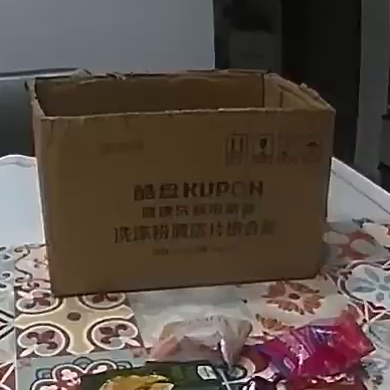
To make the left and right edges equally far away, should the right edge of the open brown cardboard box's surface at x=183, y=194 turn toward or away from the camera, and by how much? turn it 14° toward the camera
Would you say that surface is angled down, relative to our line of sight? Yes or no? yes
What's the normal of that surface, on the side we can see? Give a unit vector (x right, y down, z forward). x=0.24, y=0.39, z=-0.89
